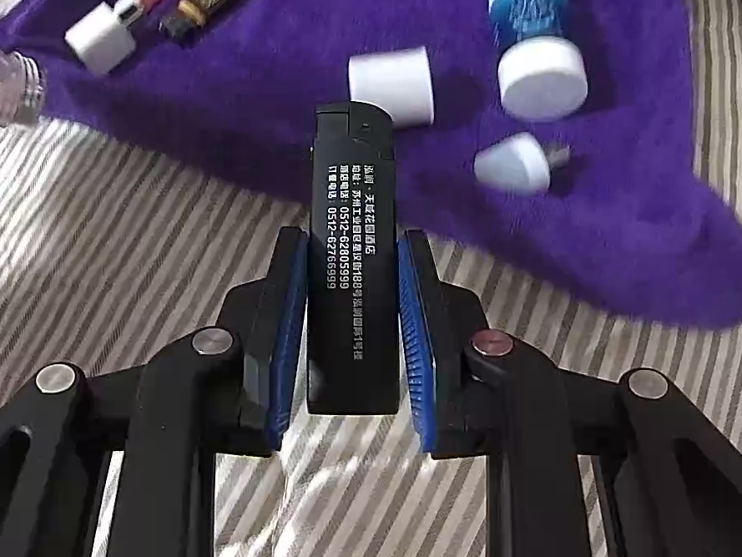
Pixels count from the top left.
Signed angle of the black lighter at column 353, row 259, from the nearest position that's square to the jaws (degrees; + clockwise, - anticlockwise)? 2
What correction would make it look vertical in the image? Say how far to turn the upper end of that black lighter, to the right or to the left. turn it 2 degrees left
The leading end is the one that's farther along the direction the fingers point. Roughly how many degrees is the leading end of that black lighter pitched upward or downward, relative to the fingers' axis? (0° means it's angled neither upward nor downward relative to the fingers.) 48 degrees up
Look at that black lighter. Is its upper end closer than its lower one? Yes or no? no
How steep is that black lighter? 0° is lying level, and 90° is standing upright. 7 degrees
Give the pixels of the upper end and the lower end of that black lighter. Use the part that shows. column 357, row 102 and column 347, row 414
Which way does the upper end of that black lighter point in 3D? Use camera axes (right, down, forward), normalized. x=0.02, y=-0.99, z=0.15
